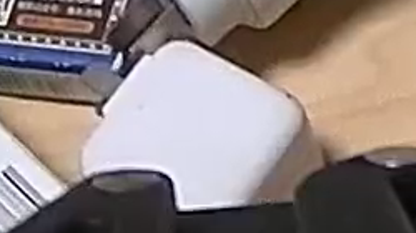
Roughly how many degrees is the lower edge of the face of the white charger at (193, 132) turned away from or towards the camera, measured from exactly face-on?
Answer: towards by 31°
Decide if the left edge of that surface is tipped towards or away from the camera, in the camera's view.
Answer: away
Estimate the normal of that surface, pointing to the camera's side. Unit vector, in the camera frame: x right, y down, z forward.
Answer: x=-0.24, y=-0.50, z=-0.83
